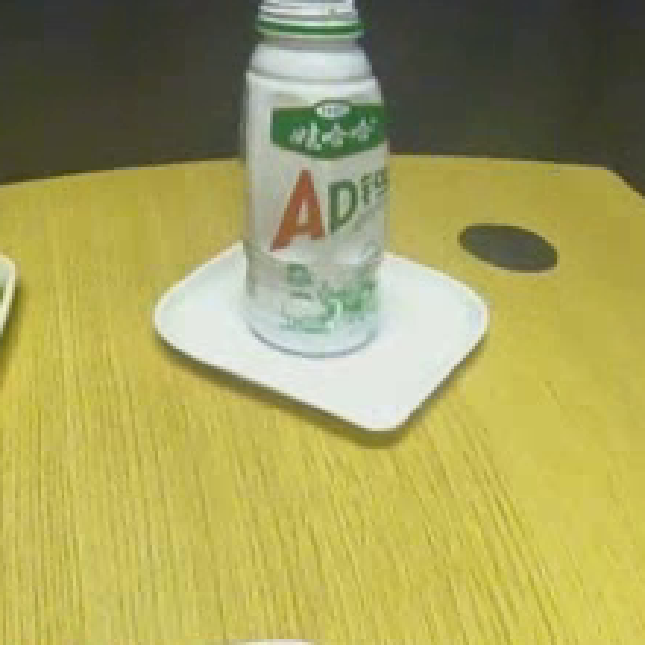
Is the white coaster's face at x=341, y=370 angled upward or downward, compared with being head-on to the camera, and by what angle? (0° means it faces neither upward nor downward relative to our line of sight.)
upward by 49°

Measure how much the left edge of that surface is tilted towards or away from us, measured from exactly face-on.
towards us by 3°

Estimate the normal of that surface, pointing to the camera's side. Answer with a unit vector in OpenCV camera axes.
(0.02, -0.79, -0.61)

